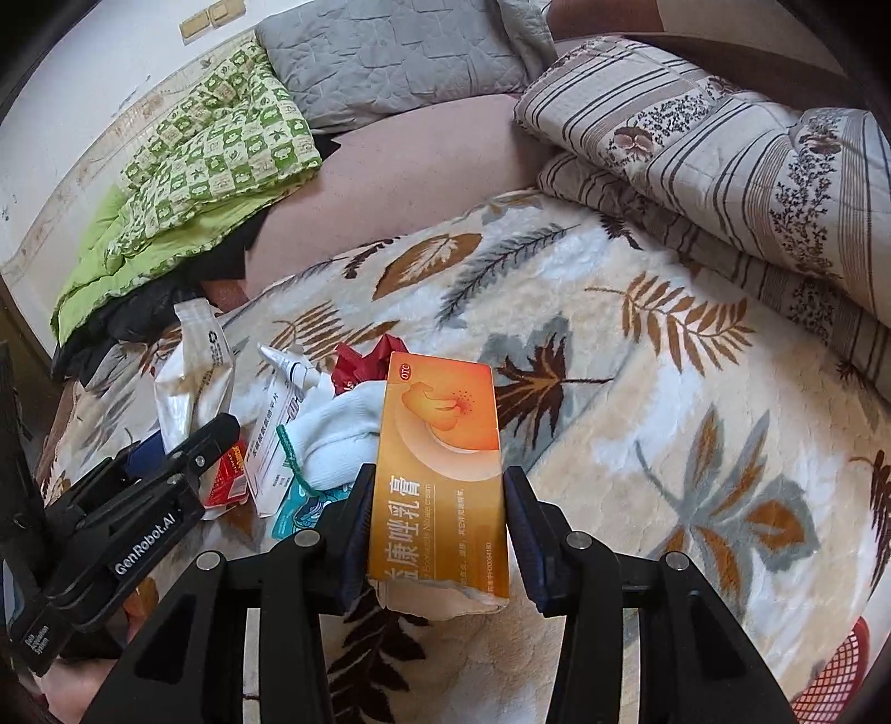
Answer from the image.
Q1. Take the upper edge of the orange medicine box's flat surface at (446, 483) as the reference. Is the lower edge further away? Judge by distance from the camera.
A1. no

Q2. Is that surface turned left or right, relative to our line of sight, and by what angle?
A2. 13° right

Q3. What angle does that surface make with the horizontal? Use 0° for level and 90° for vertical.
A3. 27°

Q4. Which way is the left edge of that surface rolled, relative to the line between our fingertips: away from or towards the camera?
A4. towards

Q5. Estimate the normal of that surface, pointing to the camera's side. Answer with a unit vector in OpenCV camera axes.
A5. [0.22, -0.60, -0.77]

